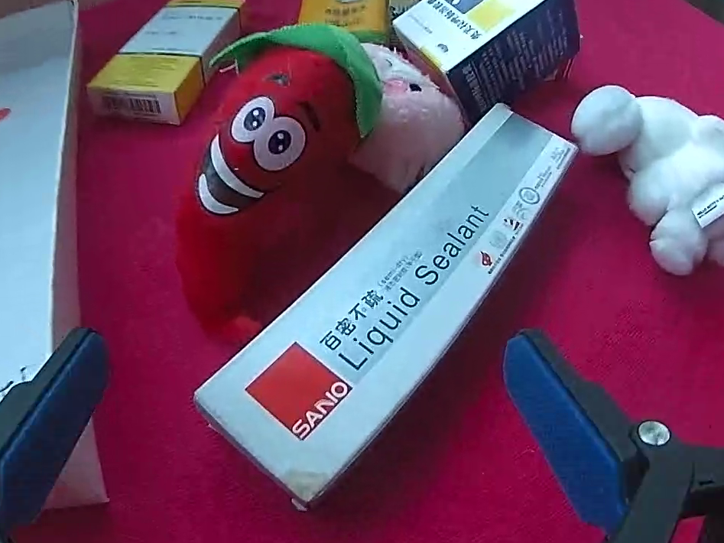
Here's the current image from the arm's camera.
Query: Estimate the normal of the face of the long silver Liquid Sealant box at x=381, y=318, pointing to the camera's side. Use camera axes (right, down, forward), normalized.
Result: (0.11, -0.51, -0.85)
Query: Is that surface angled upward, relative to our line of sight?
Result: yes
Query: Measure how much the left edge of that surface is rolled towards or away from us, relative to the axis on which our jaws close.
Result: 0°
